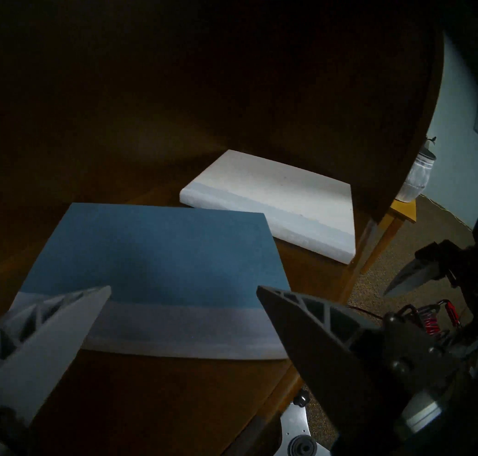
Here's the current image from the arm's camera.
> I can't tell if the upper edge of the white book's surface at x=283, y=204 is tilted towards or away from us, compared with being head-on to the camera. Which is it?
Away.
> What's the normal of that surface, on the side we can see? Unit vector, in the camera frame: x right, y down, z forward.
x=0.19, y=-0.74, z=-0.65
